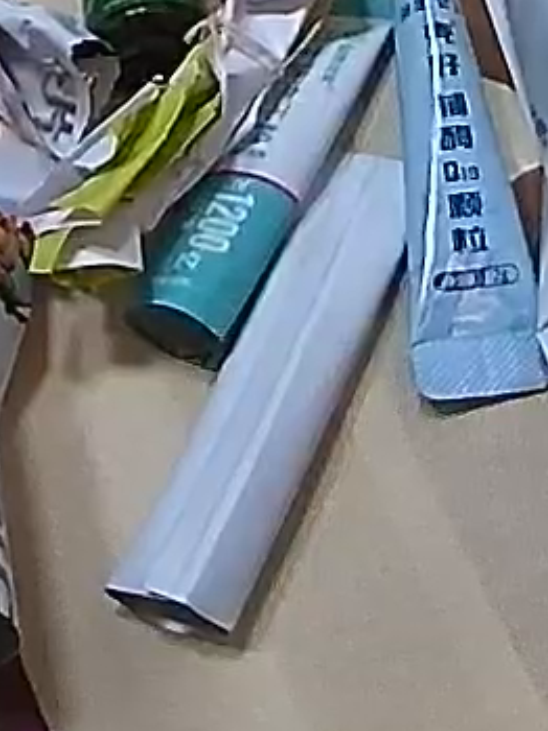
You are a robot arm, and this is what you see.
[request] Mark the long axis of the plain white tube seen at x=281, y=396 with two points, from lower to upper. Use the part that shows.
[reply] x=162, y=628 and x=386, y=155
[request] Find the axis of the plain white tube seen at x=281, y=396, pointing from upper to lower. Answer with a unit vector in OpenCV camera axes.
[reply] x=-0.33, y=0.78, z=-0.53
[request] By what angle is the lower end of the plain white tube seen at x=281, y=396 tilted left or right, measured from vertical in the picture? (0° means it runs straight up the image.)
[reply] 25° left
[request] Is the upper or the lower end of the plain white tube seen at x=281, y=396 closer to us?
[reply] lower
